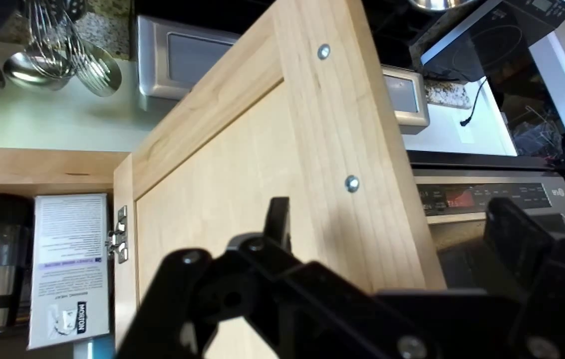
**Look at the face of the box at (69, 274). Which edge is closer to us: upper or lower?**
the lower edge

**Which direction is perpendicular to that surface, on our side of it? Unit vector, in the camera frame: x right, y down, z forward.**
x=0.38, y=-0.41, z=-0.83

